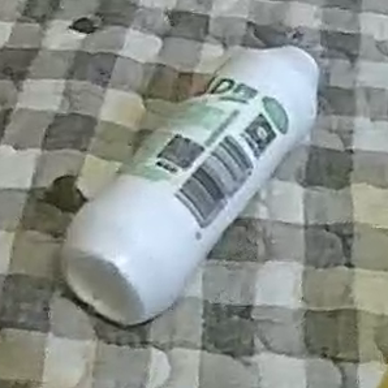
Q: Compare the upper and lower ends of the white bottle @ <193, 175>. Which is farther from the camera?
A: The upper end
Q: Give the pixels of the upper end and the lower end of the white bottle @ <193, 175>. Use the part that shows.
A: <307, 52> and <87, 306>
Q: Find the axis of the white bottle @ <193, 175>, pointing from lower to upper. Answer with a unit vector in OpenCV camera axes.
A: [0.55, -0.65, 0.53]
